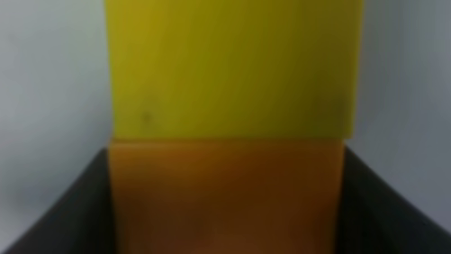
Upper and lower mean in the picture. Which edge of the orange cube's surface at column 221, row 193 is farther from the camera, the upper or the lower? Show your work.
Normal (right, down, forward): (0.03, 0.49, -0.87)
Result: lower
